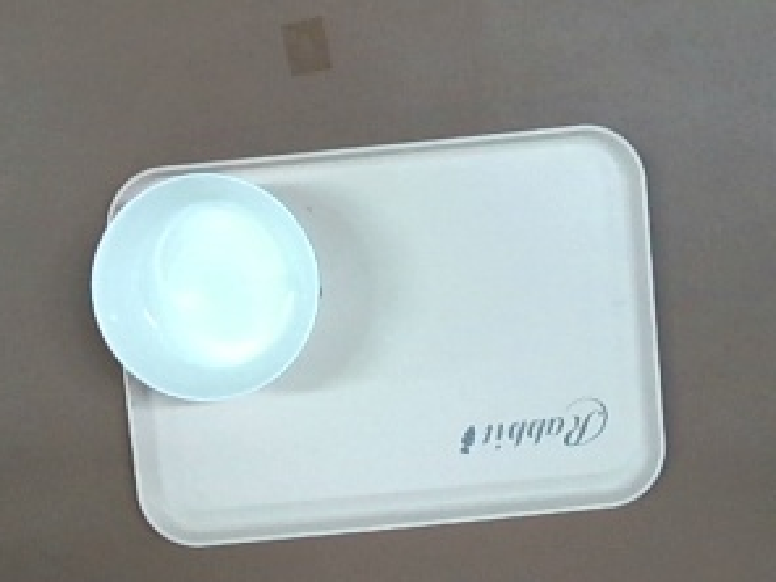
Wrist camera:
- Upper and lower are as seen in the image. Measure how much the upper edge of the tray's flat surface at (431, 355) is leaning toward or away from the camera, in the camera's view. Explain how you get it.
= Normal (right, down, forward): x=0.06, y=0.06, z=-1.00
Result: 7 degrees toward.
